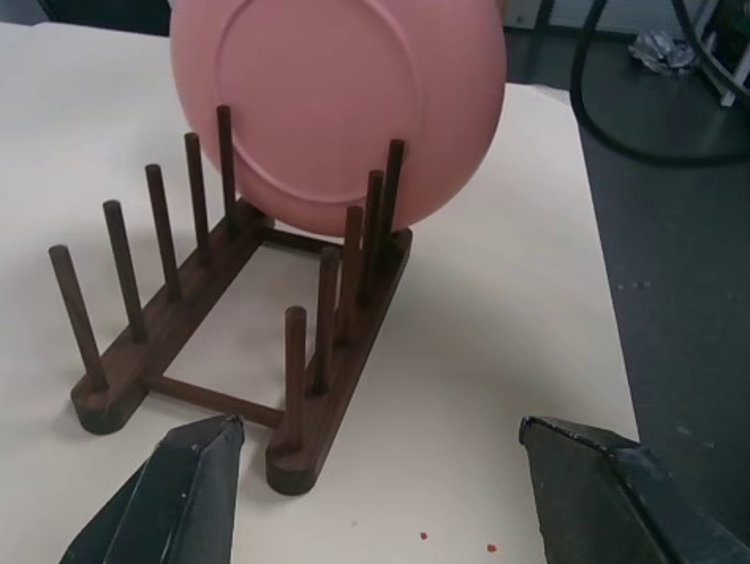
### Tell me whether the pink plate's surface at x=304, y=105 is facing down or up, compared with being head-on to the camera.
Down.

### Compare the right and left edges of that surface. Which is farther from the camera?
Left.

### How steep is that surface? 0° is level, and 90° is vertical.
86 degrees.

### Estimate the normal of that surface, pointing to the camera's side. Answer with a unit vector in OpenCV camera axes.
x=-0.21, y=0.50, z=-0.84

